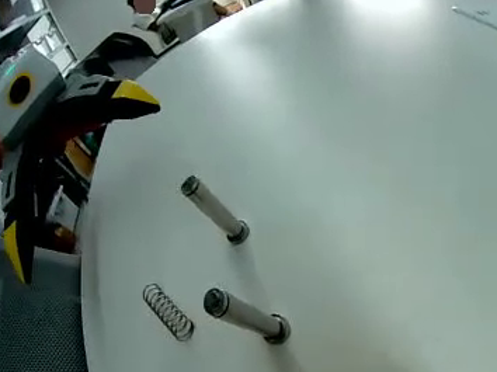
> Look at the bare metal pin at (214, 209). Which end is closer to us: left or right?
Left
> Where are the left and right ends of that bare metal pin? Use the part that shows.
(185, 179) and (245, 238)
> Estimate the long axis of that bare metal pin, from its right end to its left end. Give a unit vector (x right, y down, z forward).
x=-0.45, y=-0.57, z=-0.69
